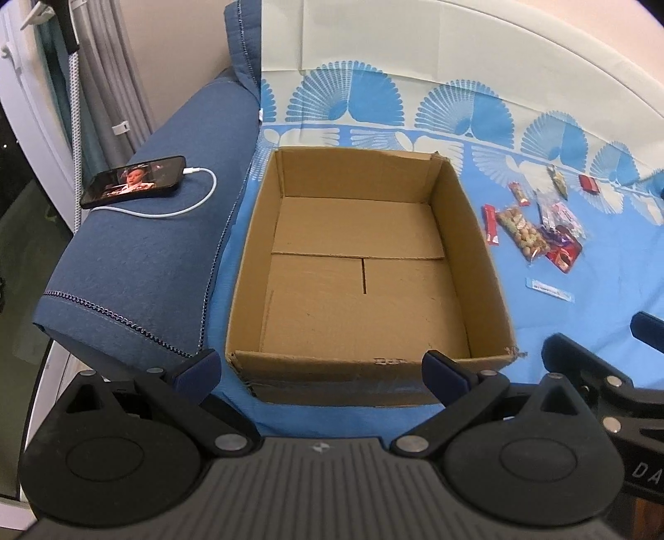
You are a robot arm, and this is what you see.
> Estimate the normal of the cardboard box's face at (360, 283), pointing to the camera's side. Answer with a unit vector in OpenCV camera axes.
(0.02, -0.61, -0.79)
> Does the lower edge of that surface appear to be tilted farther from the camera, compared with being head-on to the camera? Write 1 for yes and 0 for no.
0
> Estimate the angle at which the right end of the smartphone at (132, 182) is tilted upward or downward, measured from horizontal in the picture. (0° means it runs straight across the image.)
12° upward
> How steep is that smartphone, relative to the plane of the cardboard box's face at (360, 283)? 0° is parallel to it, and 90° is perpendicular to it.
5°
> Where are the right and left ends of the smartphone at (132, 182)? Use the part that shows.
(186, 172) and (78, 195)
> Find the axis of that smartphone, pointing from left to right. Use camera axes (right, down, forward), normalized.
(0.97, -0.10, 0.20)
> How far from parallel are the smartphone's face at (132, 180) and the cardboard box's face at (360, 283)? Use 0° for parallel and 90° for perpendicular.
4°
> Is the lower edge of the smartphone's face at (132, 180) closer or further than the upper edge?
closer
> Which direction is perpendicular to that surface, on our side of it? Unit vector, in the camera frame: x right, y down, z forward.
(0.10, -0.60, -0.80)
